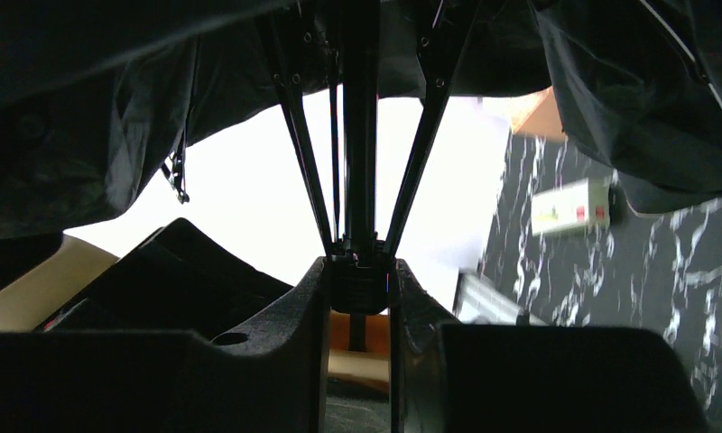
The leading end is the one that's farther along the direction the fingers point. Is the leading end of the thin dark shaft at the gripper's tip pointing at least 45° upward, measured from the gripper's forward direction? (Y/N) Y
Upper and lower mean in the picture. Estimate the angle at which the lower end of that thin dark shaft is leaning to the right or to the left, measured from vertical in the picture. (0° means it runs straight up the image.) 0°
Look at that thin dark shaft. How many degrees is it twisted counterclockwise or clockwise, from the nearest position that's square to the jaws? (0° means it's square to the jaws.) CW by 2°
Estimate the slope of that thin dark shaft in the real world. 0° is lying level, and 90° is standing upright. 10°
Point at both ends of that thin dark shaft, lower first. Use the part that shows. 359,259 and 360,0
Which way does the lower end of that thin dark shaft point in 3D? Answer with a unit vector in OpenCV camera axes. x=0.00, y=0.95, z=0.31
